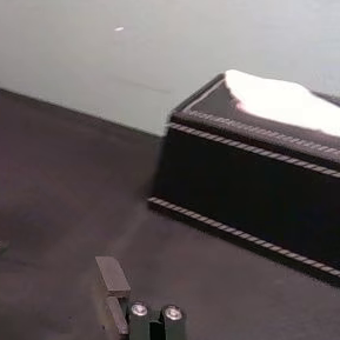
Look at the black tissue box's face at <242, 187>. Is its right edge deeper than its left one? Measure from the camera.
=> No
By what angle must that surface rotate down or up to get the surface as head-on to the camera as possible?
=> Turn it 26 degrees up
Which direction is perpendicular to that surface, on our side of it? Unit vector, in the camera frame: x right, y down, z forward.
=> x=-0.38, y=0.39, z=-0.84
